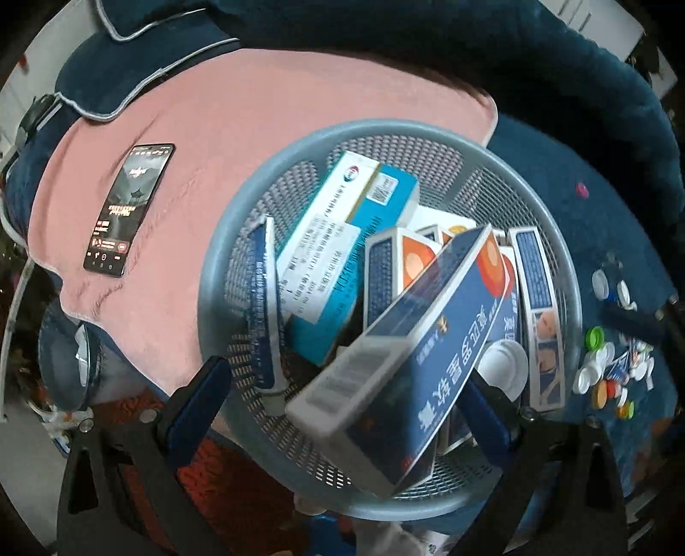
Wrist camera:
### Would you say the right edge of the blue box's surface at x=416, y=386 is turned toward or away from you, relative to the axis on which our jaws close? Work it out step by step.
Normal (right, down, forward): (0.54, -0.17, -0.82)
Line between the fingertips: (1.00, 0.01, 0.02)
Result: away

